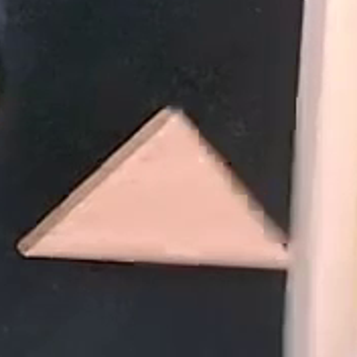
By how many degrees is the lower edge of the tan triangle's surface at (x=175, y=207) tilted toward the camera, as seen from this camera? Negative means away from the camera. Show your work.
Normal (right, down, forward): (0.36, 0.19, -0.91)
Result: -14
